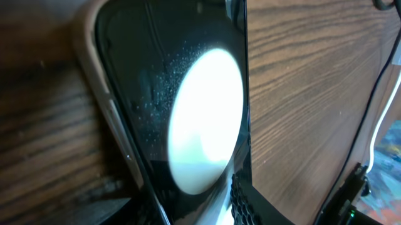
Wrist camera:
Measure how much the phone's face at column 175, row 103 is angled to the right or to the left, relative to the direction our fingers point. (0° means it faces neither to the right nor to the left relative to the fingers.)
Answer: 38° right
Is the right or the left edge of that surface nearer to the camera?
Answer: left
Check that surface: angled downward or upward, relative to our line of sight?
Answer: down
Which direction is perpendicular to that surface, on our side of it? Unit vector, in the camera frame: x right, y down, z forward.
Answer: [0.60, 0.20, -0.77]
